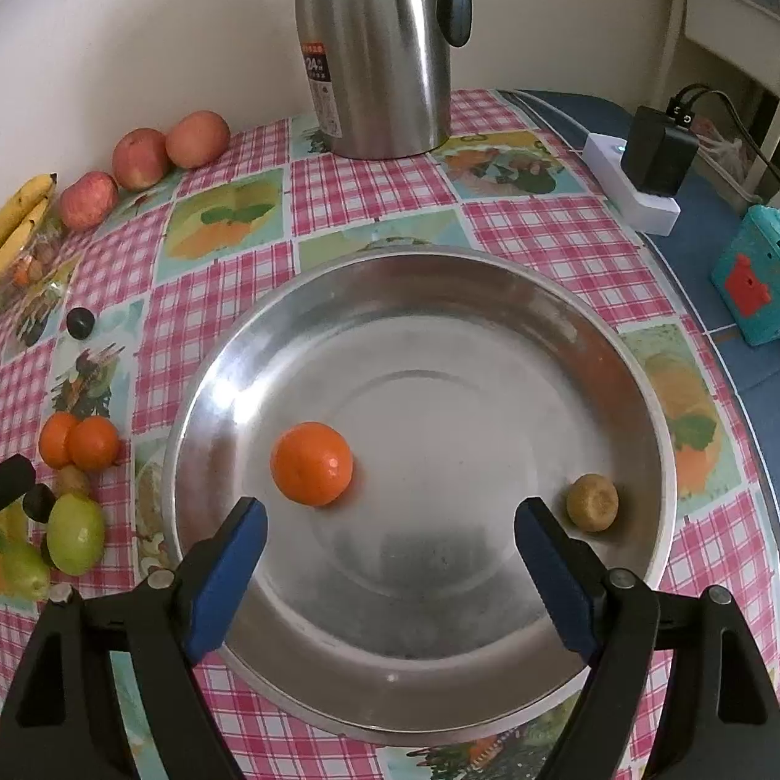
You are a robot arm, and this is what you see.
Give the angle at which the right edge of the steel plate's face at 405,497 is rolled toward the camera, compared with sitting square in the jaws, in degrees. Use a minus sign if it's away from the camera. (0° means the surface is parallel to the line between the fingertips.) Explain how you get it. Normal (right, down, forward): [-0.08, -0.41, -0.91]
Line between the fingertips: [1.00, 0.00, 0.01]
Result: 5
